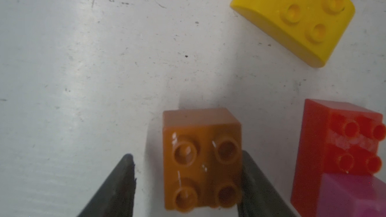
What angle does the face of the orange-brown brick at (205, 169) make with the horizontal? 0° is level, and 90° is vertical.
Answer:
6 degrees.
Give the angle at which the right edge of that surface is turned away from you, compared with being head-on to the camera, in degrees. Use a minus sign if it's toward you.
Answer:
11
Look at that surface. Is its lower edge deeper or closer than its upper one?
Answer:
Deeper.
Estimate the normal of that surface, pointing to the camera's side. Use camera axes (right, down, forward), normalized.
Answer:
x=0.12, y=0.24, z=-0.96
